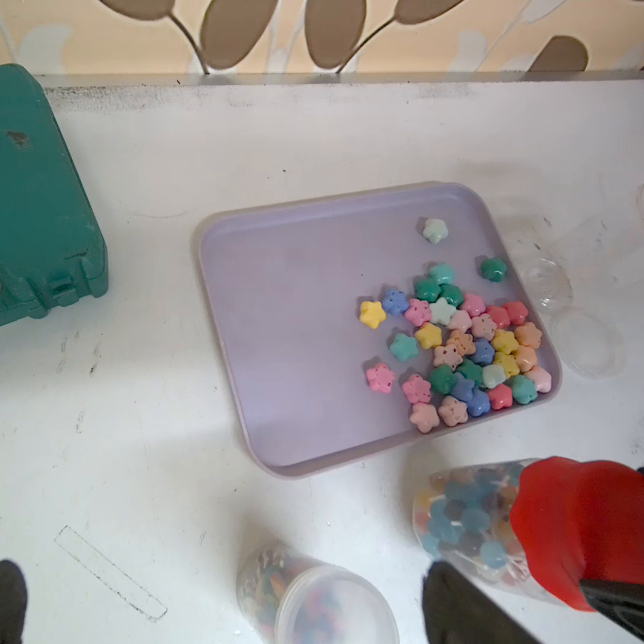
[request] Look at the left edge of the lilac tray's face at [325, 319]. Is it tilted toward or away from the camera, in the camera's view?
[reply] Toward.
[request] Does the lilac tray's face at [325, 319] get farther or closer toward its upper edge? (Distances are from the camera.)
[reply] Farther.
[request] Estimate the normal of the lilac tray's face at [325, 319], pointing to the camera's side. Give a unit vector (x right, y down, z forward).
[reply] (0.36, -0.38, -0.85)
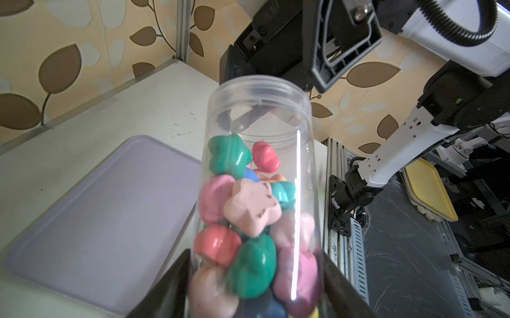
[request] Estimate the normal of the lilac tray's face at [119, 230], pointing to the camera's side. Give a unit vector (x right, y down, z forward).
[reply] (0.35, -0.58, -0.73)
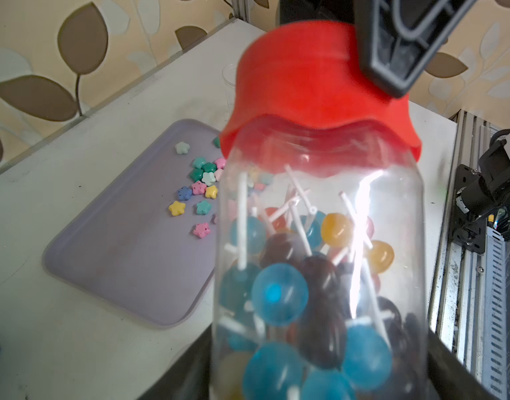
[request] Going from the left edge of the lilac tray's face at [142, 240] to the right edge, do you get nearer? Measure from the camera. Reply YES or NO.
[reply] YES
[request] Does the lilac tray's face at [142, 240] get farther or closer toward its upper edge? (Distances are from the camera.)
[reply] Farther.
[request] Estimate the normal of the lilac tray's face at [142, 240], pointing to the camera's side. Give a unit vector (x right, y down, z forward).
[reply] (-0.08, -0.48, -0.87)
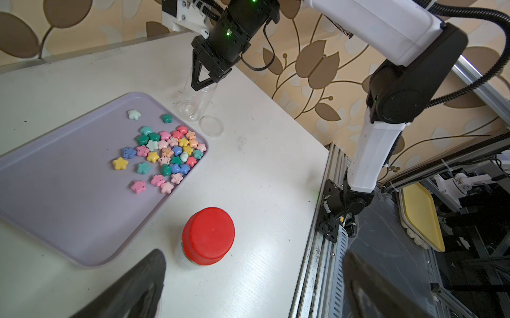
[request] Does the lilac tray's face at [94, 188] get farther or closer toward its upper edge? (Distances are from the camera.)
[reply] Farther.
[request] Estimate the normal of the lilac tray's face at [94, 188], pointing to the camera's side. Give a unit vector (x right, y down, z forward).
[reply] (0.46, -0.50, -0.73)
